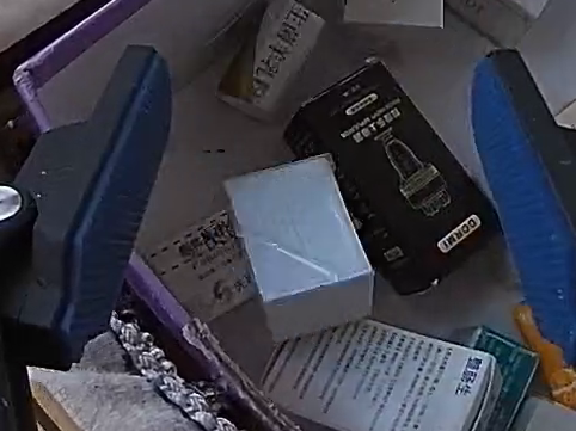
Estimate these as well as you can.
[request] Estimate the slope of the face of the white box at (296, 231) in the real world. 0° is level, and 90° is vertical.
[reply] 22 deg
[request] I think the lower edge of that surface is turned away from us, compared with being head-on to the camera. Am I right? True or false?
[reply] false
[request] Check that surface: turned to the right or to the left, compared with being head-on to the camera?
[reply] left
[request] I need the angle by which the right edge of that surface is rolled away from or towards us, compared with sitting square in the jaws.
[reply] towards by 7 deg
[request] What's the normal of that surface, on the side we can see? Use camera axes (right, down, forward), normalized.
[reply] [-0.15, -0.33, -0.93]
